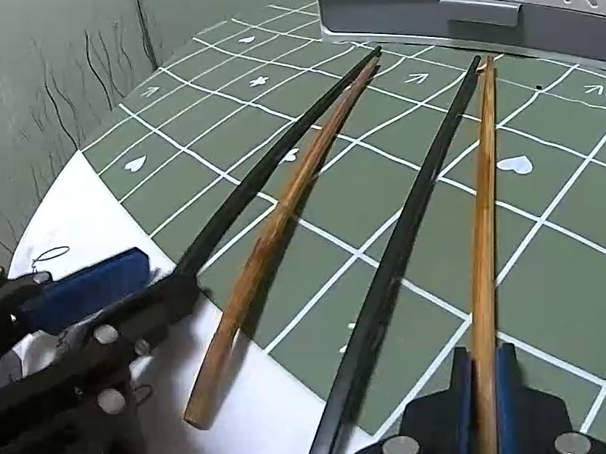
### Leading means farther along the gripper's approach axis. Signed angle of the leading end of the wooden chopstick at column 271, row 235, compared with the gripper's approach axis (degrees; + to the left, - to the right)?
-5

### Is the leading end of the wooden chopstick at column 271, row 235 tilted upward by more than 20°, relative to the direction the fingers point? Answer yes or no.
Yes.

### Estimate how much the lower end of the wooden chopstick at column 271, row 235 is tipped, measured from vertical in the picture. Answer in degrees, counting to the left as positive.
27

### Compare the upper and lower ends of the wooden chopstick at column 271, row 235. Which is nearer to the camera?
Lower.

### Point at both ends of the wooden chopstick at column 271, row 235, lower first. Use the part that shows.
column 192, row 425 and column 376, row 57

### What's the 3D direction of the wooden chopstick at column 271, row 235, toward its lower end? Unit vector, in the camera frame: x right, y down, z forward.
[-0.33, 0.70, -0.63]

